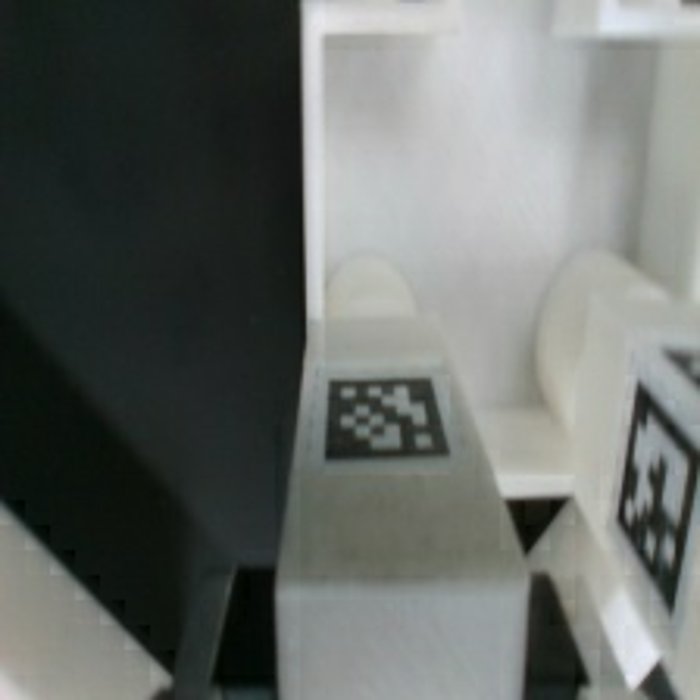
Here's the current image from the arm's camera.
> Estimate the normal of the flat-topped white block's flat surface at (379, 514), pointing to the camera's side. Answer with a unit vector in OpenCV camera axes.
(-0.01, -0.92, -0.40)
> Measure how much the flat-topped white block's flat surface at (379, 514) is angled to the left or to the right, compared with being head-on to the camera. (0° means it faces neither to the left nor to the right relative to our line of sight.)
2° right
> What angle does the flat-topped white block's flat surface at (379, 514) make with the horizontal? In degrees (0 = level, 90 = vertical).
86°
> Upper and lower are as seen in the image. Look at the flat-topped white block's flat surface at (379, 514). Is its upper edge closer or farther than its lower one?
farther
